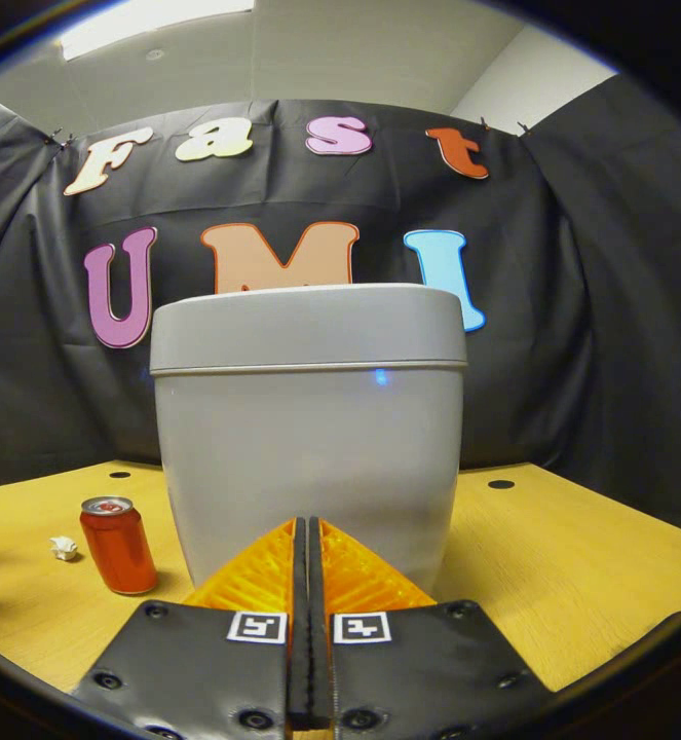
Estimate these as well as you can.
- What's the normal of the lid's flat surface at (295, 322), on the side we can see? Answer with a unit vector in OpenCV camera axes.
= (-0.01, -0.03, -1.00)
